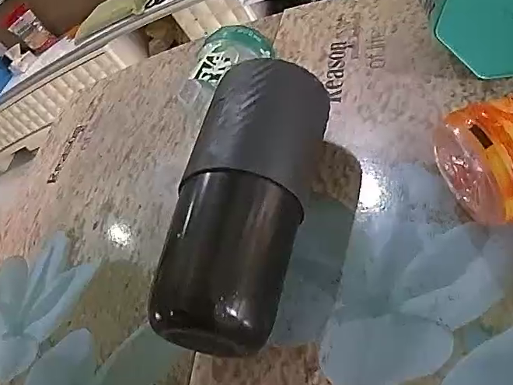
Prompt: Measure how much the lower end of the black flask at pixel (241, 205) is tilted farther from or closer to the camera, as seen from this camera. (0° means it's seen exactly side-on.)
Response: 27° closer to the camera.

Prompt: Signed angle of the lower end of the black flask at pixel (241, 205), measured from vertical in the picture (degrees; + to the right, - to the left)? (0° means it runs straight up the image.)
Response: -17

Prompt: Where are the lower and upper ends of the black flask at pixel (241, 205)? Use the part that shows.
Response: (200, 351) and (287, 62)

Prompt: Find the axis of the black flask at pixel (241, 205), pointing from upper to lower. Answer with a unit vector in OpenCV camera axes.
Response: (-0.24, 0.86, -0.44)

